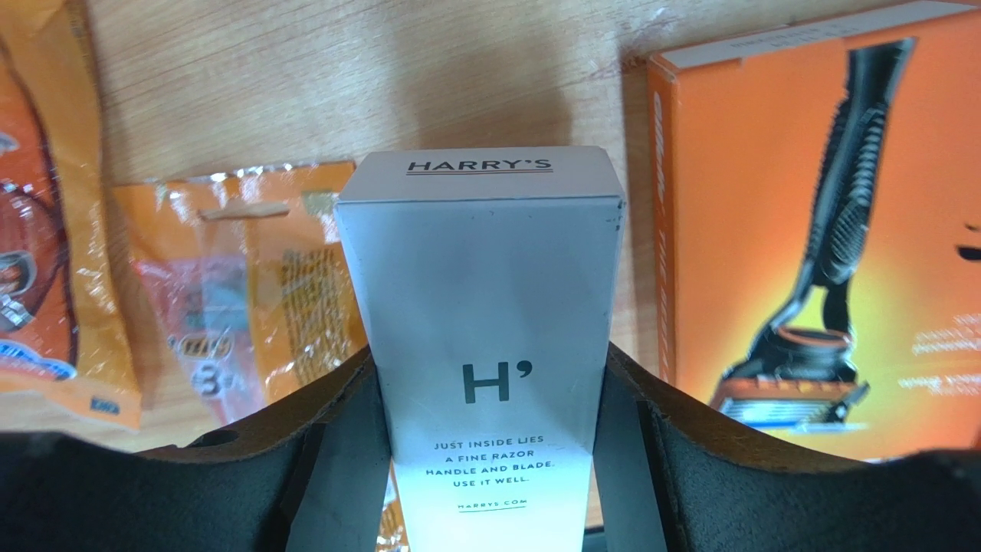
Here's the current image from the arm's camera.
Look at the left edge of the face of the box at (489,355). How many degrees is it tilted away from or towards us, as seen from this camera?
towards us by 3°

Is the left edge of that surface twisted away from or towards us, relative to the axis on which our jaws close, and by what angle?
towards us by 4°

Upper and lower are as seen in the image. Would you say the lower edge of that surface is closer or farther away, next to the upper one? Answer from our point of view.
farther away

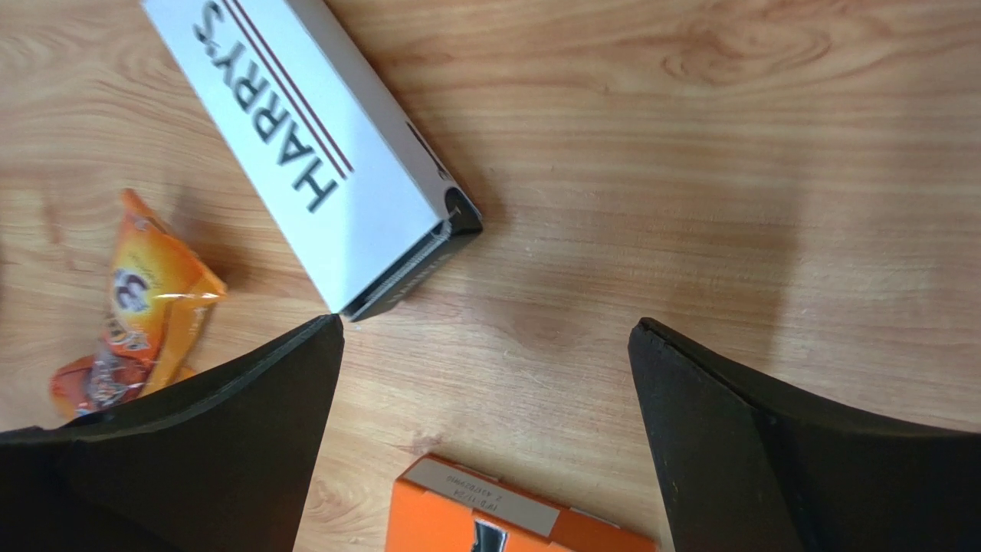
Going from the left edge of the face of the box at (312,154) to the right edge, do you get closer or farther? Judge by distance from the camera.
closer

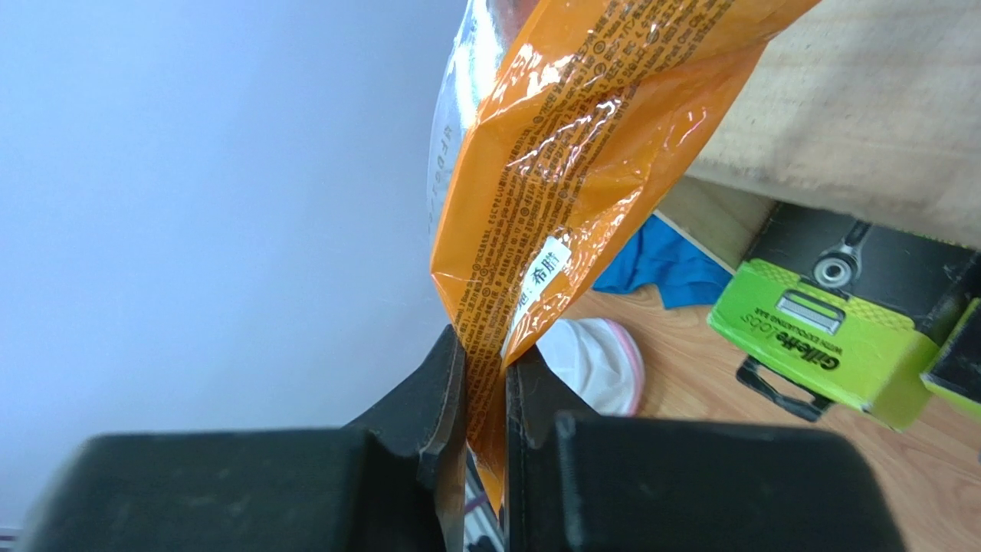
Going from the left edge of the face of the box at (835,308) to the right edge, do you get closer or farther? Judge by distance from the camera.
closer

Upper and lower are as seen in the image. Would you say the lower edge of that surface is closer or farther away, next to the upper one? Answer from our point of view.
closer

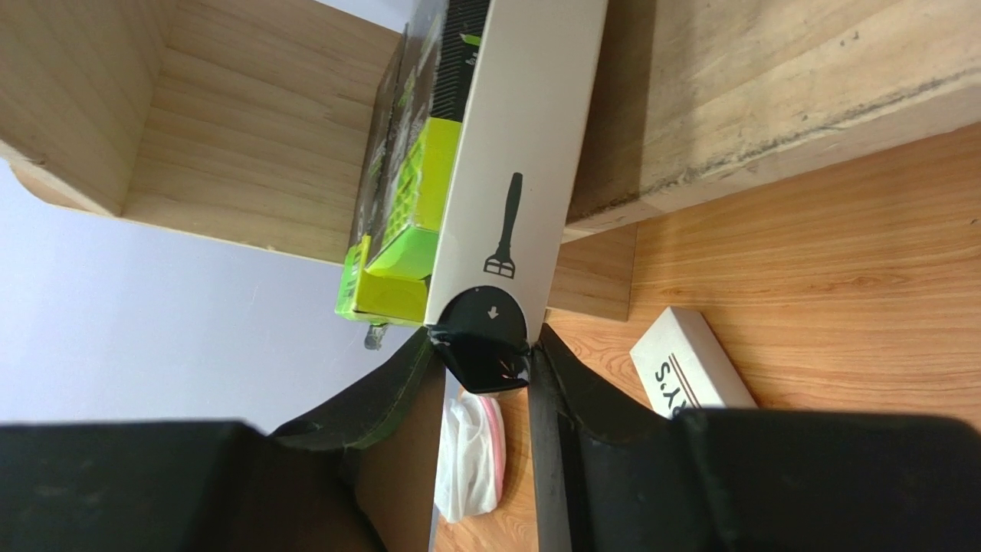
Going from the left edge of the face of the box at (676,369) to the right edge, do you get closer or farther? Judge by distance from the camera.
closer

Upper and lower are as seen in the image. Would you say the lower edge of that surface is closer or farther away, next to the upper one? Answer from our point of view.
closer

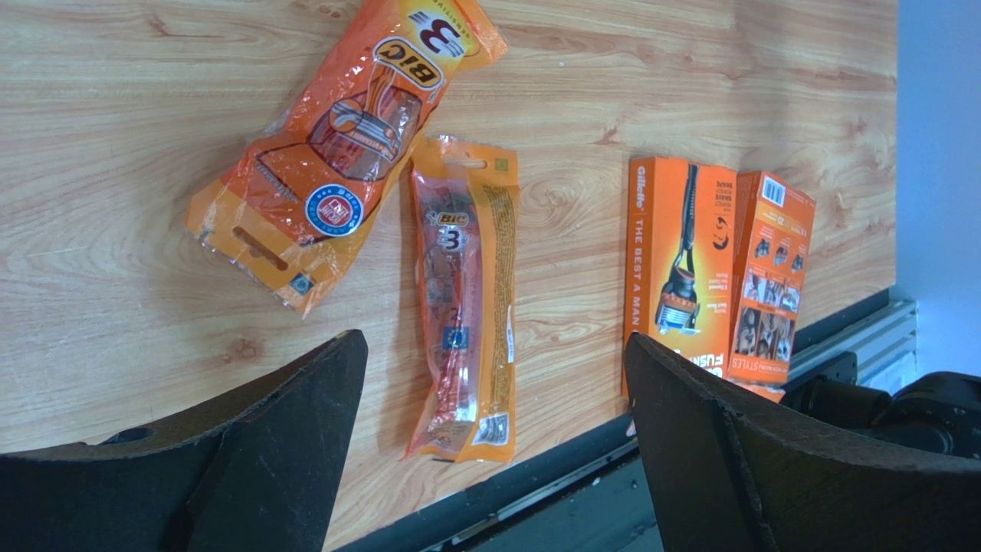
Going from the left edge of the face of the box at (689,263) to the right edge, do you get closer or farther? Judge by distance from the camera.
farther

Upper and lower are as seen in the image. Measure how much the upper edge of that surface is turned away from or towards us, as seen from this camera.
towards us by 5°

